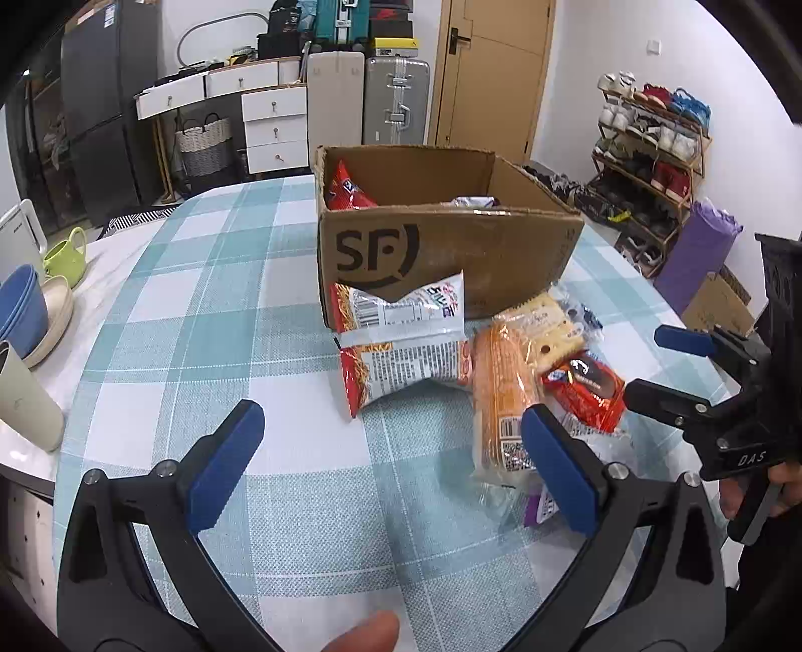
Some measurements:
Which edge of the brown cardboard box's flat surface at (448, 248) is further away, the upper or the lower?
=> Lower
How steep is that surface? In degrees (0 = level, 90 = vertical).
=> 89°
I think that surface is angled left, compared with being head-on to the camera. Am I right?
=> No
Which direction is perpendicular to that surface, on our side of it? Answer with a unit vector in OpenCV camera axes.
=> (0.19, 0.71, -0.68)
